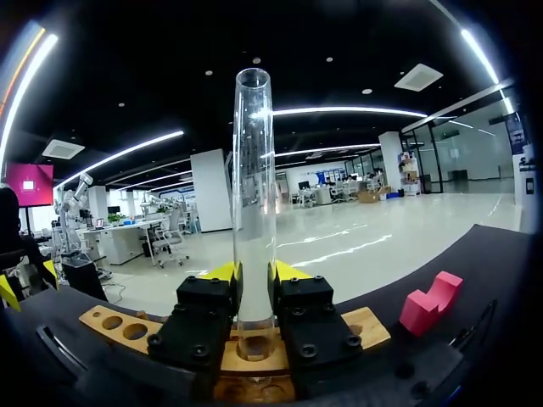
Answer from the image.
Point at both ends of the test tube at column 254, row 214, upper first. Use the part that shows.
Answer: column 254, row 68 and column 257, row 359
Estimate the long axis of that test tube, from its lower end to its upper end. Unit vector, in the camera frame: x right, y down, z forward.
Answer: x=-0.01, y=-1.00, z=0.02
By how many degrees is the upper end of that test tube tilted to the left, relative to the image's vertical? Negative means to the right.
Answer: 0
